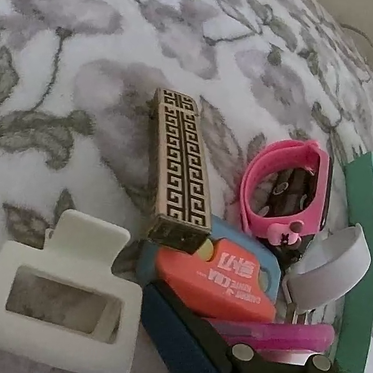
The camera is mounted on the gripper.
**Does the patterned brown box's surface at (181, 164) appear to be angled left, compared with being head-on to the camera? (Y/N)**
N

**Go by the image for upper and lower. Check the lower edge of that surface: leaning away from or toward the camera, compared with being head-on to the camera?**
Toward the camera

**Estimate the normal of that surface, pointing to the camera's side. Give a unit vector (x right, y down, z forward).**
[0.43, -0.63, -0.64]

